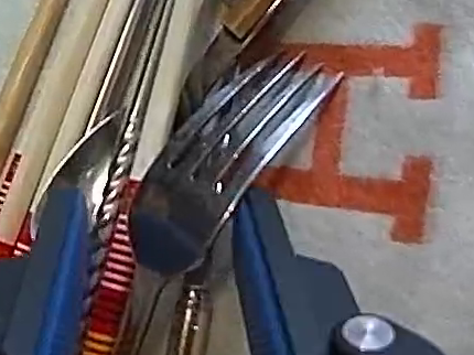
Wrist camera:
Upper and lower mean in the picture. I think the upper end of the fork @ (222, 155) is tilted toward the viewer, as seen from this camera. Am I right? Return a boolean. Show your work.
Ends: upper (306, 48); lower (135, 261)
Axis, lower to upper (right, down, forward): x=0.56, y=-0.73, z=0.40
Result: False
